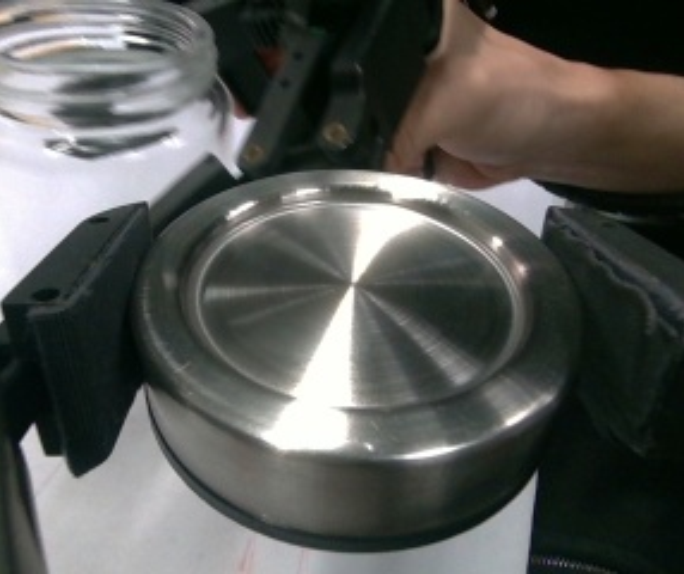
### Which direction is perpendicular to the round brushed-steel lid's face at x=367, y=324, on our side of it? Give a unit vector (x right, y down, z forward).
(0.04, -0.72, -0.69)

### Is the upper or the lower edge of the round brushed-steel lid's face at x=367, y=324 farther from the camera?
The upper edge

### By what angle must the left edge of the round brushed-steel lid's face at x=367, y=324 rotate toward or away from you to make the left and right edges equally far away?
Turn it 6 degrees away from me

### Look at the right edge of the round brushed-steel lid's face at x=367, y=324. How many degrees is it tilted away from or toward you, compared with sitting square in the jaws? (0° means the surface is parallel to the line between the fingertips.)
0 degrees

